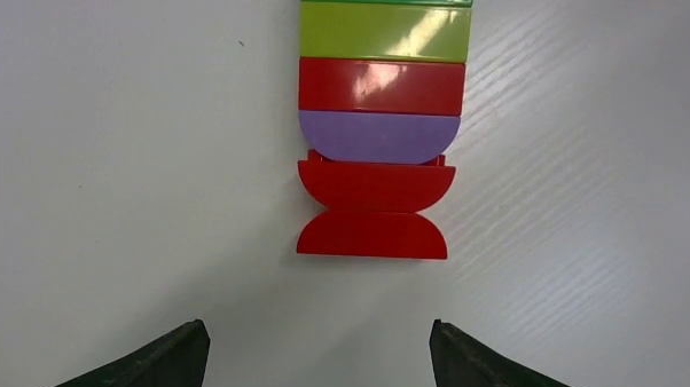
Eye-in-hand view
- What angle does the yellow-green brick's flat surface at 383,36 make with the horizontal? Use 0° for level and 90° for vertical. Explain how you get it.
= Normal (right, down, forward): x=-0.02, y=0.09, z=-1.00
Up: x=-0.01, y=-0.04, z=-1.00
Result: 7°
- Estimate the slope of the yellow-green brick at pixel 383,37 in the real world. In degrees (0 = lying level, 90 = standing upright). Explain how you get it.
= Ends: right 469,37; left 300,37
Axis, left to right (right, down, forward): x=1.00, y=0.01, z=-0.02
Up: x=-0.01, y=-0.04, z=-1.00
Result: 0°
